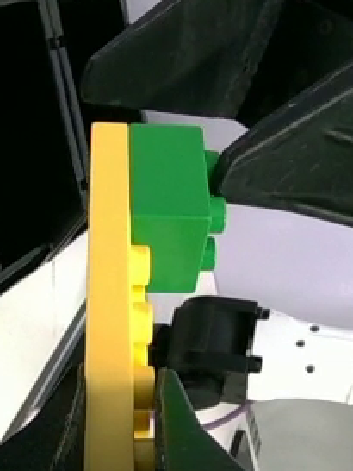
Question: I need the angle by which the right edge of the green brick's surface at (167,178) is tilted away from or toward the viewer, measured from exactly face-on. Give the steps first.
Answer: Normal (right, down, forward): (0.07, -0.64, -0.77)
Result: 5 degrees away from the viewer

